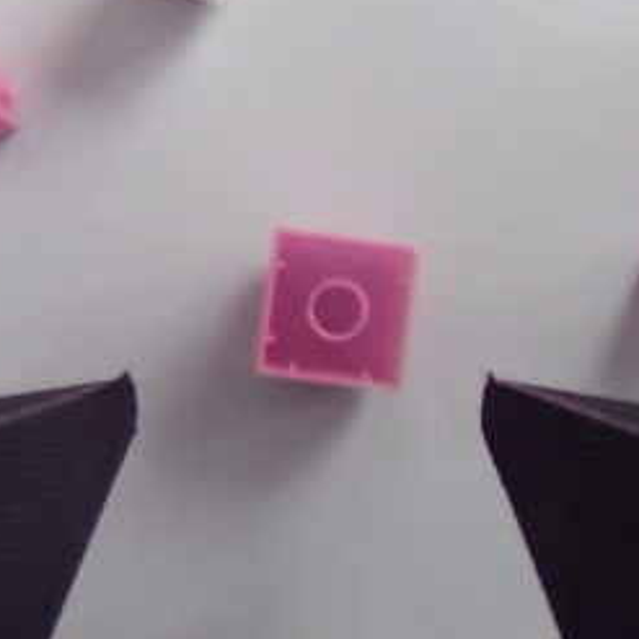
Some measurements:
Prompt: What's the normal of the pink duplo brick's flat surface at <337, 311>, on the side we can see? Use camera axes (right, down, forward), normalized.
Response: (0.03, 0.02, -1.00)

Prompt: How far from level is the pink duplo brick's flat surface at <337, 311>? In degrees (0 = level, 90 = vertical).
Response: 1°

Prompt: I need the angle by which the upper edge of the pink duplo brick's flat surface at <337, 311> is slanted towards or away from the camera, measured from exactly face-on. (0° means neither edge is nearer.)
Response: towards by 1°

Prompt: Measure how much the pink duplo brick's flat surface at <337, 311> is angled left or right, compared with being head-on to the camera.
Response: right by 3°

